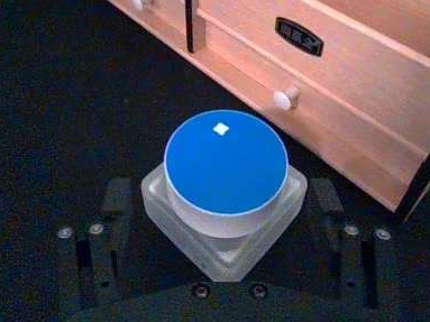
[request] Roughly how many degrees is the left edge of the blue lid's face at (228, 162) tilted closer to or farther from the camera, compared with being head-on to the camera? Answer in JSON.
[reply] {"direction": "closer", "degrees": 1}
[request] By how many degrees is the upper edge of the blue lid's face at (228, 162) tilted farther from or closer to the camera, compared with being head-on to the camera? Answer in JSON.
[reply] {"direction": "farther", "degrees": 33}
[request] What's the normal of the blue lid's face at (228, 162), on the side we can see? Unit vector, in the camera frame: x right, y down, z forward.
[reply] x=-0.01, y=-0.55, z=-0.83
